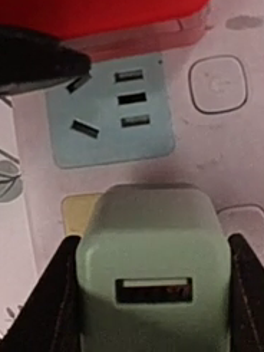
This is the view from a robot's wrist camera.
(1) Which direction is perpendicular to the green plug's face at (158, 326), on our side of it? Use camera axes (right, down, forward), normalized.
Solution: x=-0.05, y=0.17, z=-0.98
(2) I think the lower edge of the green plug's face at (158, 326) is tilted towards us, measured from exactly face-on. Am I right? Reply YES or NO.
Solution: NO
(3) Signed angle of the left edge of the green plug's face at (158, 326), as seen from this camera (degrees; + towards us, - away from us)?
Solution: 0
